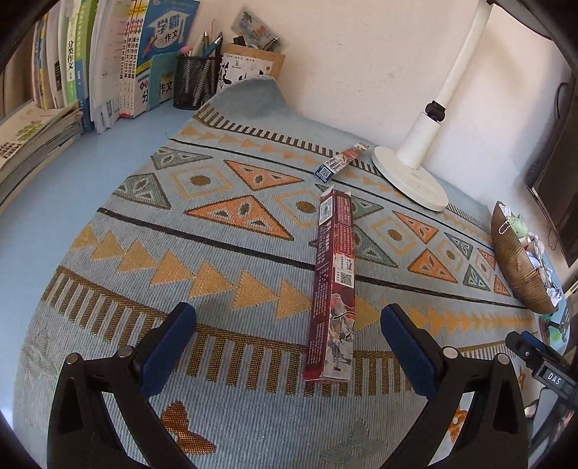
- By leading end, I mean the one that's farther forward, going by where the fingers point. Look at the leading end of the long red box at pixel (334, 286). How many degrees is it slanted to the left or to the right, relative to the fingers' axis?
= to the right by 10 degrees
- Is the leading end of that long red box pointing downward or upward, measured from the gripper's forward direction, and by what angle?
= upward by 31 degrees
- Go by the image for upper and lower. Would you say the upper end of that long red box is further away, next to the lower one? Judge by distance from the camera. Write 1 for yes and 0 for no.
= 1
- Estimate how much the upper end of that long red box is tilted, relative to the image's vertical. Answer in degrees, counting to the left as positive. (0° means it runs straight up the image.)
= -1
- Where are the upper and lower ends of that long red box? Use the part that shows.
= (334, 189) and (329, 383)
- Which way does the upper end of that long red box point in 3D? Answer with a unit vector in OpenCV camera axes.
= (0.14, -0.70, 0.70)
